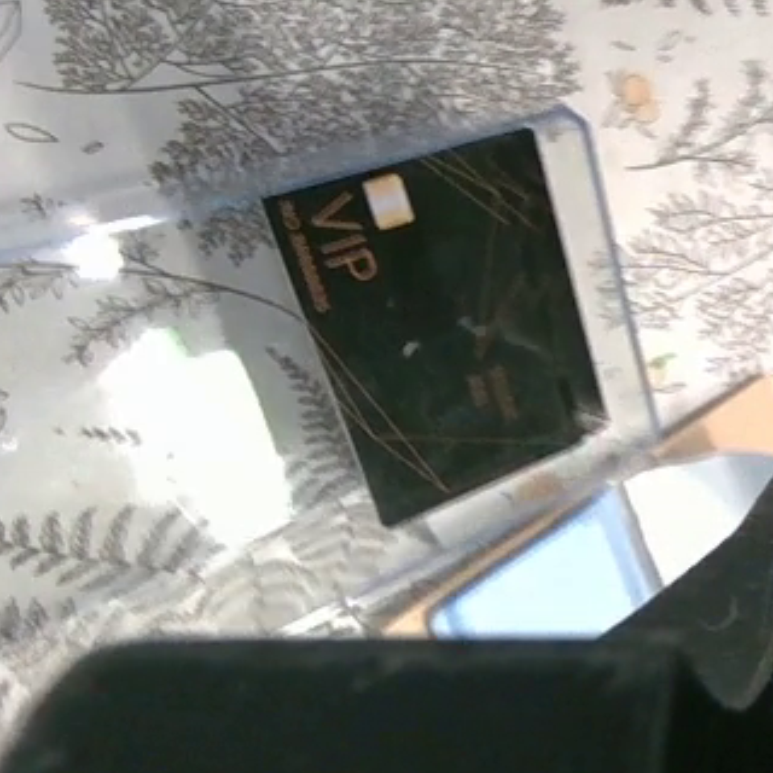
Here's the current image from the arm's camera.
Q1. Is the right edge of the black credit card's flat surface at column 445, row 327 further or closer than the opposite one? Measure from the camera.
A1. Further.

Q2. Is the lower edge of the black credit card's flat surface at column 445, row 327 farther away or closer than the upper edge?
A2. Farther away.

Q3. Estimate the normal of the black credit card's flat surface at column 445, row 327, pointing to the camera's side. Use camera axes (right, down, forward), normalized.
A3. (0.34, 0.20, -0.92)

